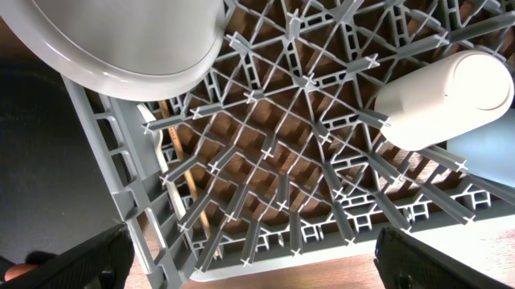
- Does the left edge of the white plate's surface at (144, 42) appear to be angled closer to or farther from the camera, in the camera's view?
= Closer
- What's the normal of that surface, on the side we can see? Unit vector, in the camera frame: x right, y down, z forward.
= (0.70, -0.05, -0.72)
